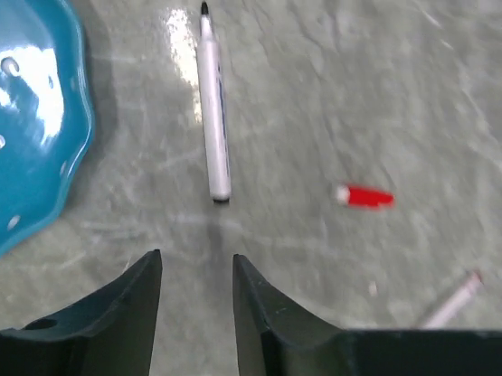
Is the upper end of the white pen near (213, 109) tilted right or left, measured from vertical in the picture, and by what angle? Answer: 5° left
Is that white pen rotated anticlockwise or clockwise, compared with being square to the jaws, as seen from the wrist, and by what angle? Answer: 7° anticlockwise
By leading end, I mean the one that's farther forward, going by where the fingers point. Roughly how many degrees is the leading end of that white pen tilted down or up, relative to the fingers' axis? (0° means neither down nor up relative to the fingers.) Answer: 59° up
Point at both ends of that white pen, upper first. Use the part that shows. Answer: (204, 2) and (221, 202)
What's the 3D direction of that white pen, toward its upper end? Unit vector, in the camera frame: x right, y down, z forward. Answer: [-0.06, -0.97, -0.25]
